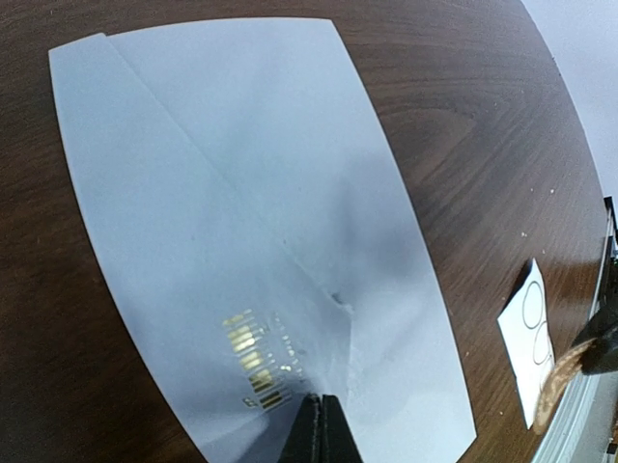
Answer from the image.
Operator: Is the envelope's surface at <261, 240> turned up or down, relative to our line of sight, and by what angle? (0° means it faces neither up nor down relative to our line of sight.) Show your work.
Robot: Normal (right, down, forward): x=0.49, y=-0.16, z=-0.86
Result: 8 degrees up
